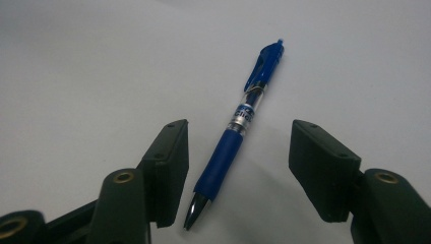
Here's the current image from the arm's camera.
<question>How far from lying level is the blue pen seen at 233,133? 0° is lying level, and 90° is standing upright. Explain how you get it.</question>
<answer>Ends: upper 278,38; lower 188,230
Axis, lower to upper (right, down, forward): [0.41, -0.75, 0.51]
Up: [-0.04, -0.58, -0.81]
Result: 0°</answer>
